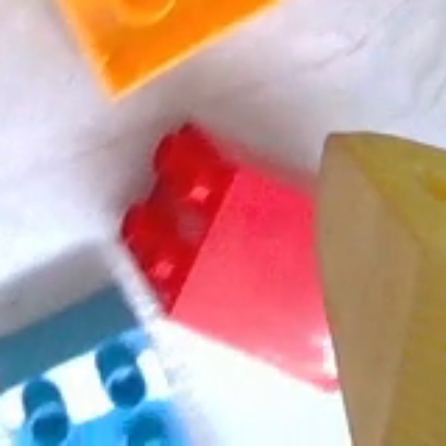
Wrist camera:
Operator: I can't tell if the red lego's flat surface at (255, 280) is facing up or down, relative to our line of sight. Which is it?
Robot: down
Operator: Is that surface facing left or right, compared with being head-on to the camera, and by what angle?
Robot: 21° right
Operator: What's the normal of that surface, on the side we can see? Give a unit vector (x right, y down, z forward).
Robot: [0.30, 0.34, -0.89]
